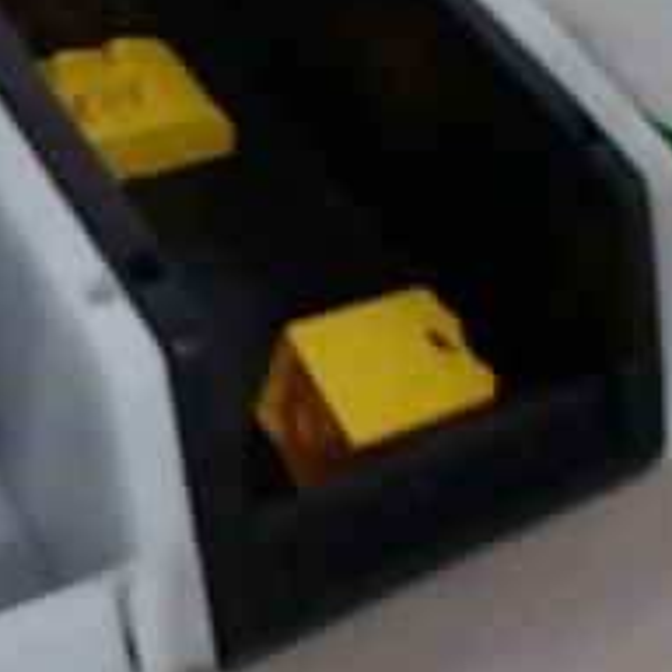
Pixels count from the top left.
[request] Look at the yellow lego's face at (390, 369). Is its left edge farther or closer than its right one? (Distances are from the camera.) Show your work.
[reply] Normal (right, down, forward): [0.25, -0.59, -0.77]
Result: closer
